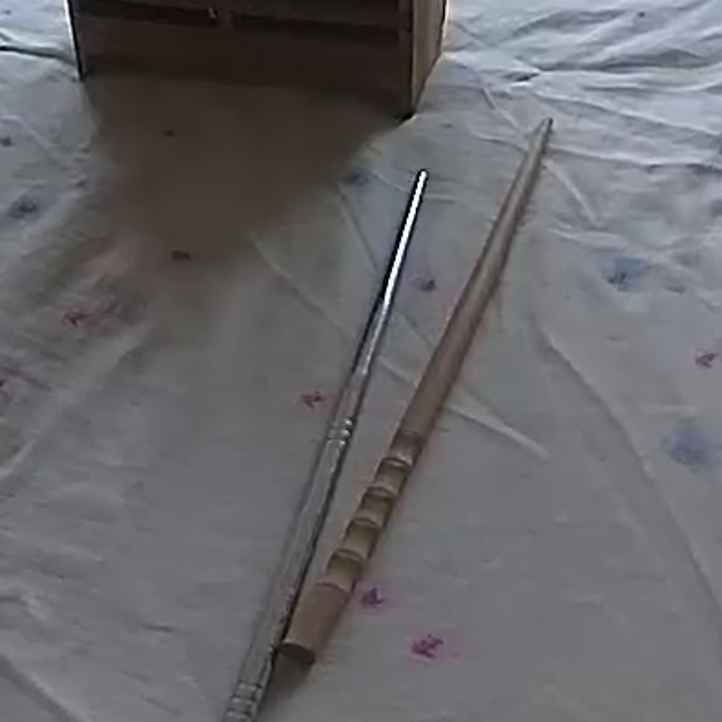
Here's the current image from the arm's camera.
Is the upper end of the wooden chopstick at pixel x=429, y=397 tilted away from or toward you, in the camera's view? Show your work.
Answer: Ends: upper x=548, y=120; lower x=293, y=661
Axis, lower to upper (right, down, forward): [0.33, -0.63, 0.70]
Result: Away.
